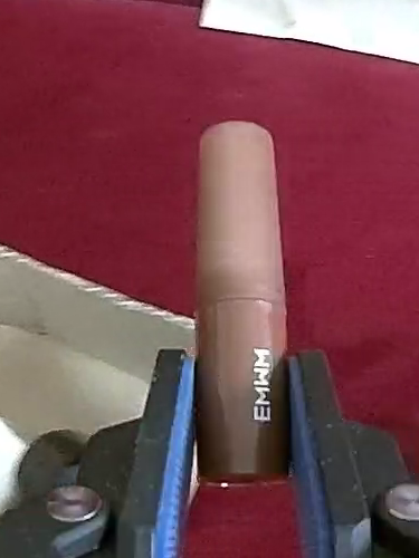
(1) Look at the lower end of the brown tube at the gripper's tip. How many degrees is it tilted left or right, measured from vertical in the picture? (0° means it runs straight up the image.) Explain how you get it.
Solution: Ends: lower [241, 481]; upper [237, 121]
Result: right by 1 degree
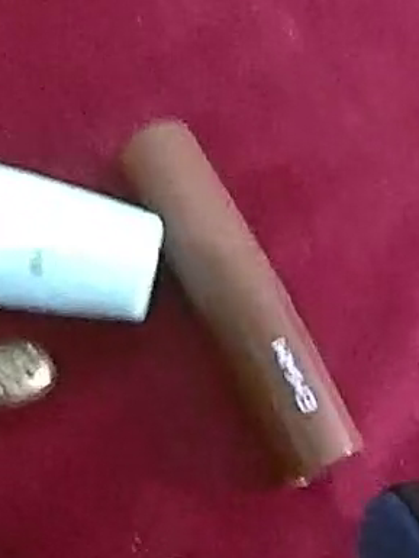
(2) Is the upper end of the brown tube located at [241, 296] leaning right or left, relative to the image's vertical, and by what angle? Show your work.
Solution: Ends: upper [142, 130]; lower [335, 465]
Result: left by 30 degrees
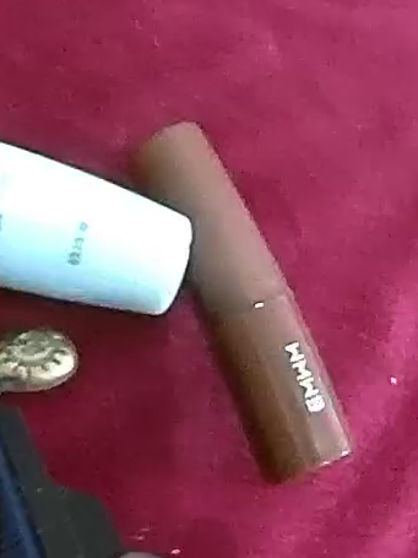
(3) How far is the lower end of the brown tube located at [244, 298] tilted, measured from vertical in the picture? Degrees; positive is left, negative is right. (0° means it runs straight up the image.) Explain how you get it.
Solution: Ends: lower [308, 475]; upper [168, 126]
Result: -22
